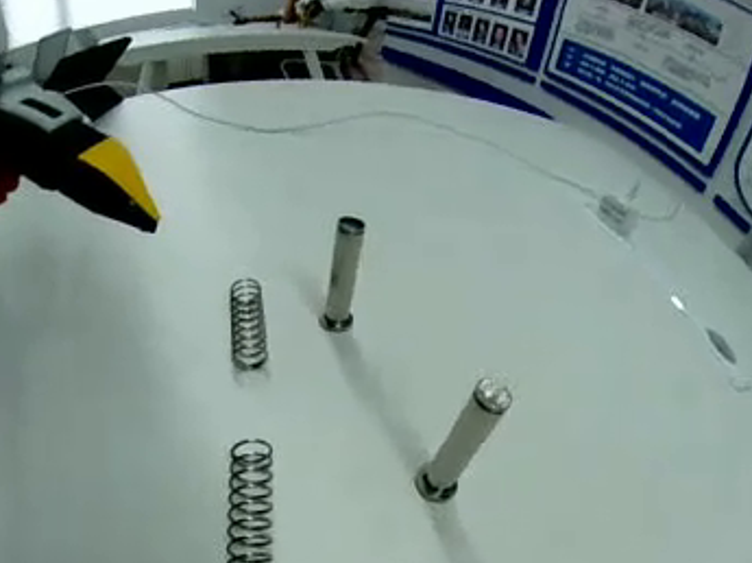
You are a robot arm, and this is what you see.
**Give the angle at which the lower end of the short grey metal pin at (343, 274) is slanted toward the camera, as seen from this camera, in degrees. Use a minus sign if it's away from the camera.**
-36

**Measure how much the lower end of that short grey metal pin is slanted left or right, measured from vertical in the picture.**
left by 10°

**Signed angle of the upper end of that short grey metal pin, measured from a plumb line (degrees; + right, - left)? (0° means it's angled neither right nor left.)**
0

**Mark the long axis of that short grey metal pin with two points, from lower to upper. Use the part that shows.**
(333, 331) and (353, 216)

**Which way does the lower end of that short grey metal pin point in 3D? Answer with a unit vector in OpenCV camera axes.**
[-0.19, 0.79, 0.59]

